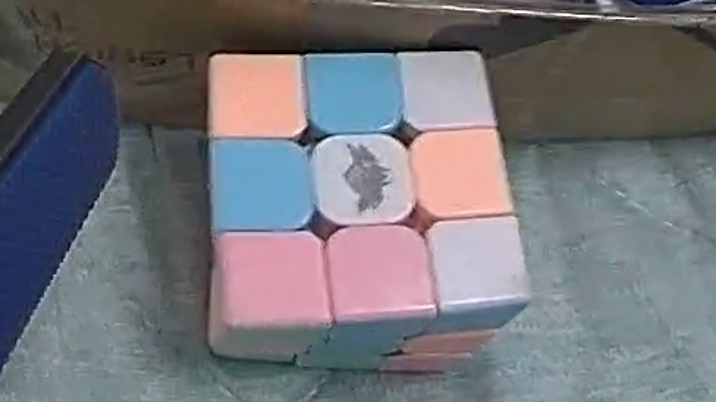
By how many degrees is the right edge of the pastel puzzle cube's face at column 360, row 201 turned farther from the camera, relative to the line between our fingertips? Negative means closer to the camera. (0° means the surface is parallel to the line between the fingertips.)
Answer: 12
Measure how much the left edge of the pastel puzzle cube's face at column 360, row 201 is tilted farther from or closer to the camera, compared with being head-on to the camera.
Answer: 7 deg closer
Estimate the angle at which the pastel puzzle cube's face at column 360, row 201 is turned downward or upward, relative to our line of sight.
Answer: 18 deg up
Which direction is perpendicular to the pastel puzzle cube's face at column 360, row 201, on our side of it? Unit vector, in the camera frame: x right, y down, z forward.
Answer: x=0.11, y=-0.32, z=-0.94
